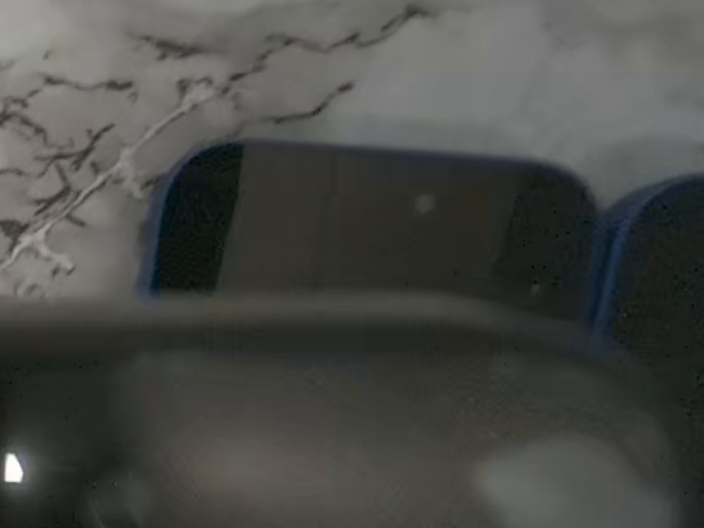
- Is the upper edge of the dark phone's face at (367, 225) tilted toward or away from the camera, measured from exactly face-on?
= away
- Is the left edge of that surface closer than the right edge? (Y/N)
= Y
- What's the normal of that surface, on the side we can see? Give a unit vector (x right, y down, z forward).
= [0.39, -0.13, -0.91]
